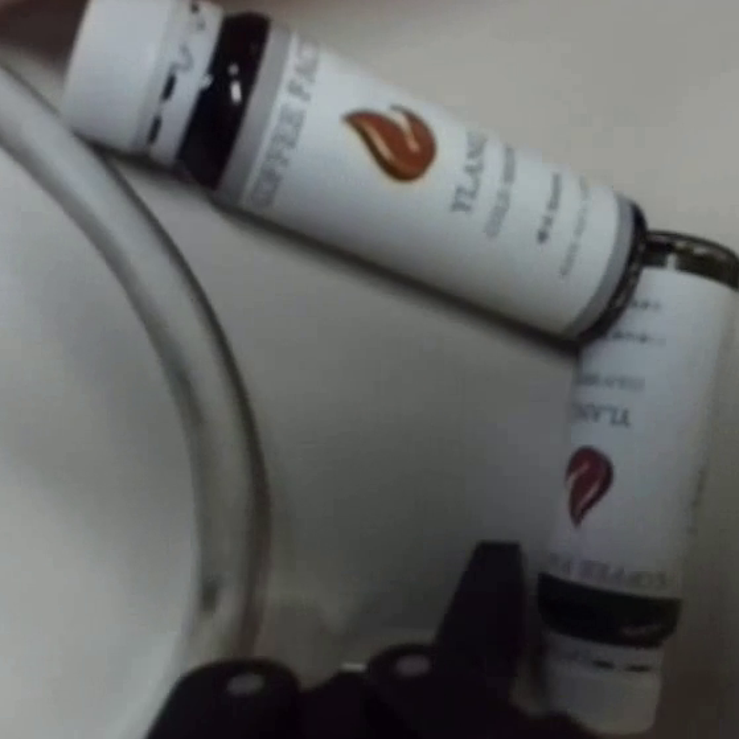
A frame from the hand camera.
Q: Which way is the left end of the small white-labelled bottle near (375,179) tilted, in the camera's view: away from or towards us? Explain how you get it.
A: Ends: left (75,44); right (631,292)
Axis, right to left (right, down, forward): (-0.92, -0.32, -0.25)
Result: Towards us.
